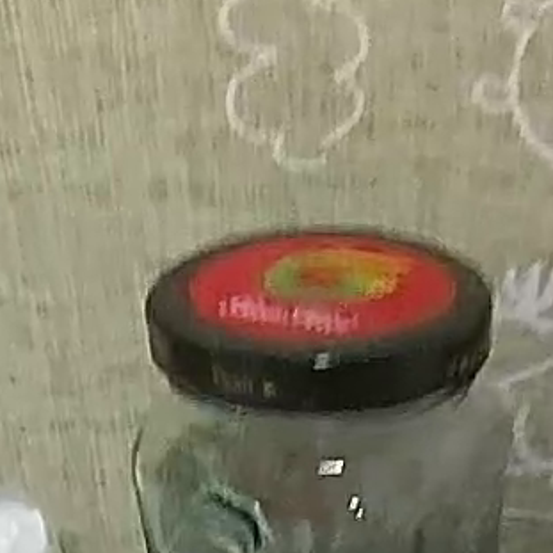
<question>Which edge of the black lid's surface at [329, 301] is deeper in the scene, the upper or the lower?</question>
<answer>the upper edge</answer>
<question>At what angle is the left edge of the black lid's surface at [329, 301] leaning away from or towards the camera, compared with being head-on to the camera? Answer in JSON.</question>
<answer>{"direction": "away", "degrees": 2}</answer>
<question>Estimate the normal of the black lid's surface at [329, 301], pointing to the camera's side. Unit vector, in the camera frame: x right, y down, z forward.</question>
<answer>[-0.05, -0.90, -0.43]</answer>
